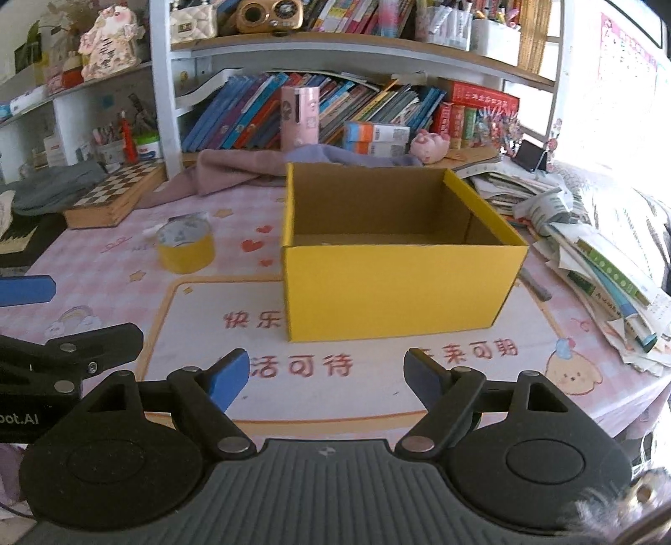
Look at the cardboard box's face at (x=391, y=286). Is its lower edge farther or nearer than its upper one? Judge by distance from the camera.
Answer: Farther.
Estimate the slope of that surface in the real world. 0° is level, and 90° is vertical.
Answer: 89°.
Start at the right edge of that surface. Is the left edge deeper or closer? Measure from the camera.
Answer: Closer.
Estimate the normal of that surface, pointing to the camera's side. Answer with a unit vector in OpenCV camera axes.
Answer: (0.10, 0.61, -0.78)
